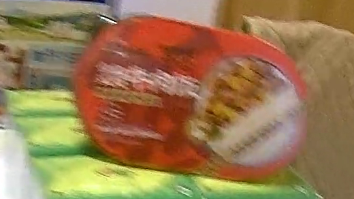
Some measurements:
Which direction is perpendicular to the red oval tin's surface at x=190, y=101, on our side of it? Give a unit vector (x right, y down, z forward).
[0.22, 0.09, -0.97]
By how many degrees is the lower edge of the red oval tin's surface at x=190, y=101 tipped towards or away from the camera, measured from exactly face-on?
6° away from the camera
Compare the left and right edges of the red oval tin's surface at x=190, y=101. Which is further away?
the right edge
